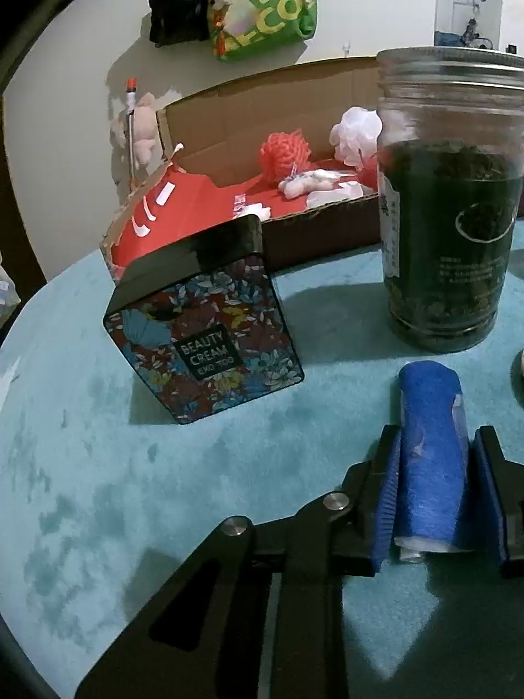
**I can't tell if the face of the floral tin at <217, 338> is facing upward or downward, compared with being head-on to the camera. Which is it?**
Down.

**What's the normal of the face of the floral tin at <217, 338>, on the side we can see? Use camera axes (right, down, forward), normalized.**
[0.11, 0.65, -0.75]

